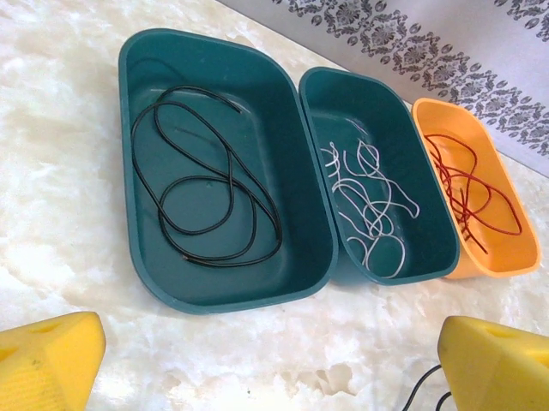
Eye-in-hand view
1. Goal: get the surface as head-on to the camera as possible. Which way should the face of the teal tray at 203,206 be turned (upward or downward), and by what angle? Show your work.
Normal (right, down, forward): (0.45, -0.38, -0.81)
Result: Turn it 23° downward
